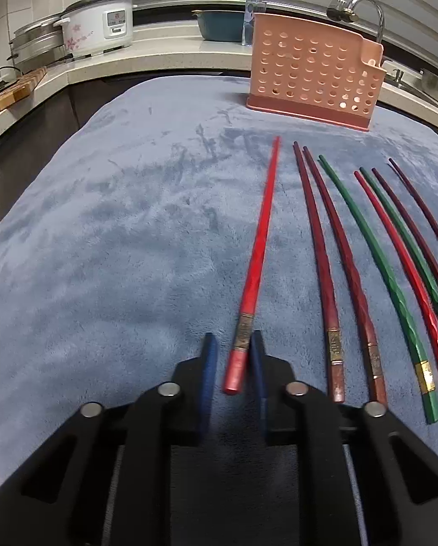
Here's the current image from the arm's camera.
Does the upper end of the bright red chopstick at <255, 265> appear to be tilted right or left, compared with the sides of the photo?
right
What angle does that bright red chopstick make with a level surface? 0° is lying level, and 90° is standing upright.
1 degree
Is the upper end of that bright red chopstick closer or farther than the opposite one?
farther
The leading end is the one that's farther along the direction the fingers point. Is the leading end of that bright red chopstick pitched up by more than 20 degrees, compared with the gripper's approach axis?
yes
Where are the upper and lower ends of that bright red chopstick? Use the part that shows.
<277, 136> and <230, 394>
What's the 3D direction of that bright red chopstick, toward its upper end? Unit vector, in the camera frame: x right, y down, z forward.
(0.23, -0.80, 0.55)
